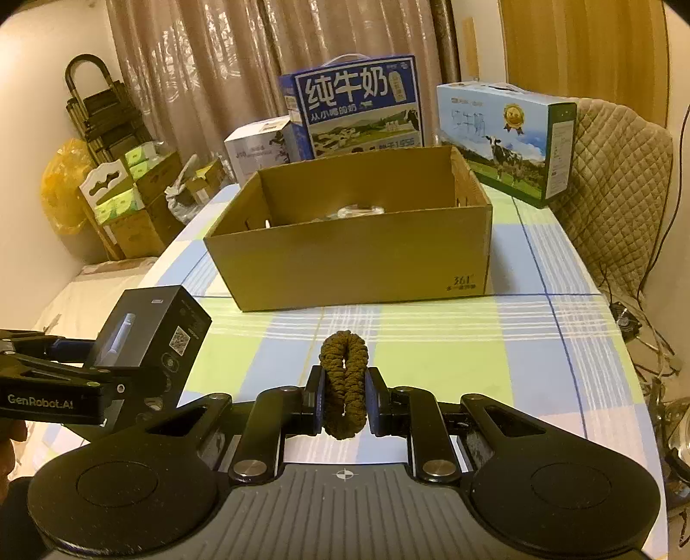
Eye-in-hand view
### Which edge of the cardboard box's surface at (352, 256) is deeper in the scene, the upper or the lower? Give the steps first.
Normal (right, down, forward): x=-0.09, y=0.66, z=-0.74
Result: Lower

